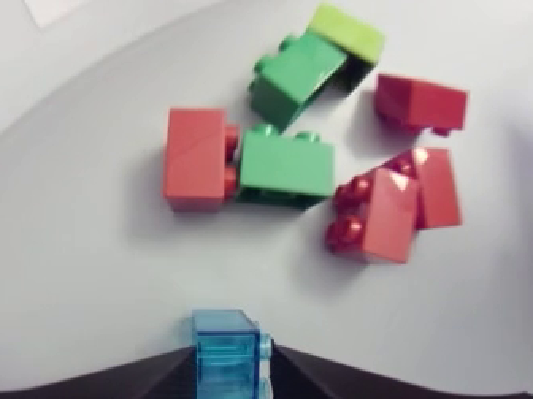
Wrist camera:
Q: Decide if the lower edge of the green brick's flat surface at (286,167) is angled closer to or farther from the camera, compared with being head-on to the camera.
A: closer
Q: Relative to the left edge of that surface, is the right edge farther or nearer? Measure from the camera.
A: farther
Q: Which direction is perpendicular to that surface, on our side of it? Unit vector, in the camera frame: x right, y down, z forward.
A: [0.18, -0.19, -0.97]
